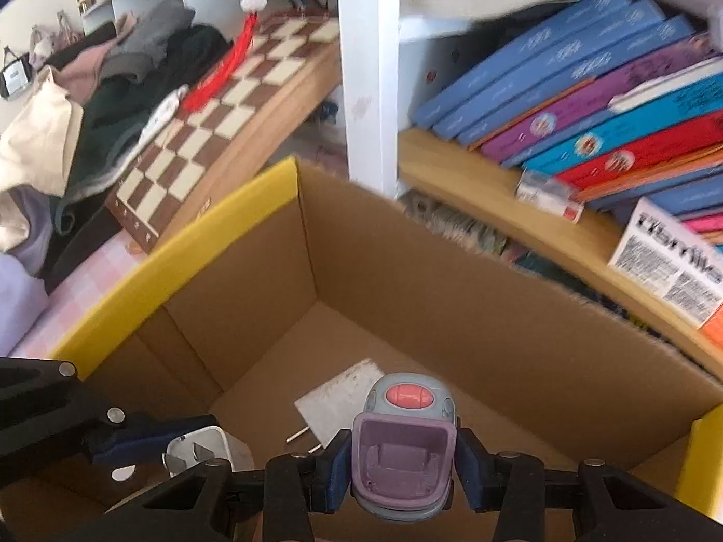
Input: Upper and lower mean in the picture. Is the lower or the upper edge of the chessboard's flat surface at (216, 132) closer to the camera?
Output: lower
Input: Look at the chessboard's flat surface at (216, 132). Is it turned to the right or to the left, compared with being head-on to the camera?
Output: left
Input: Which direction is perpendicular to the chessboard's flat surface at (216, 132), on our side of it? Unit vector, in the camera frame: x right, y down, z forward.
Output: (-0.33, -0.37, -0.87)
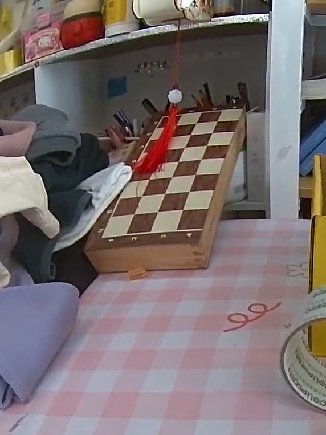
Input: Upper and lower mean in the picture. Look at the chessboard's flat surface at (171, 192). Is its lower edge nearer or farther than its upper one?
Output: nearer
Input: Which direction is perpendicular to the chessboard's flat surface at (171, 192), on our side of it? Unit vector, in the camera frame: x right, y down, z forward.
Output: (-0.29, -0.70, -0.66)
